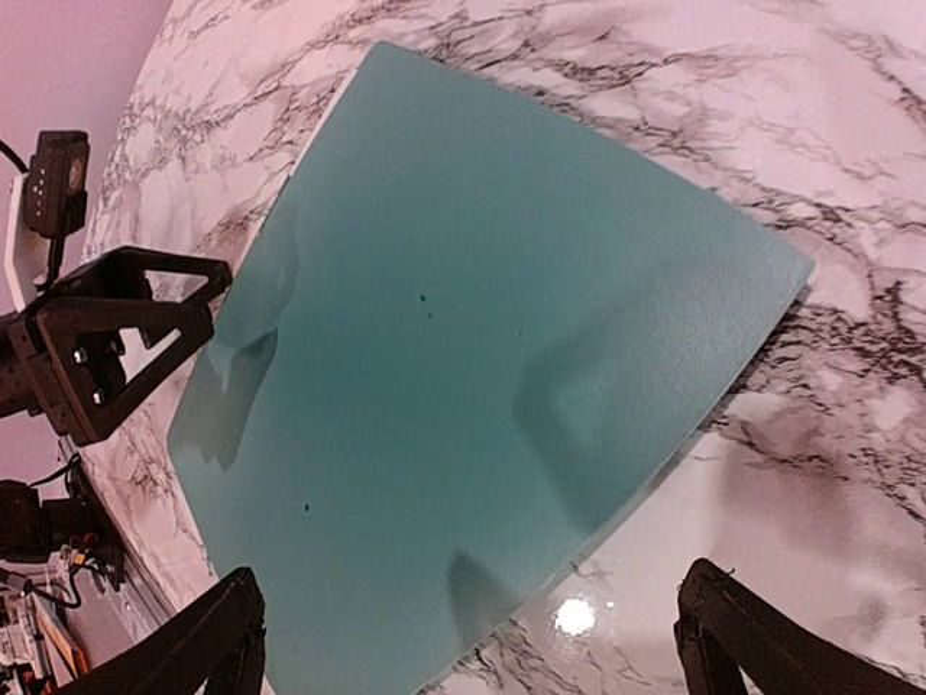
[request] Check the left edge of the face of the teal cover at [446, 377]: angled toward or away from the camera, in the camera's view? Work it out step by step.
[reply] Normal (right, down, forward): [-0.54, -0.09, -0.84]
Result: Away.
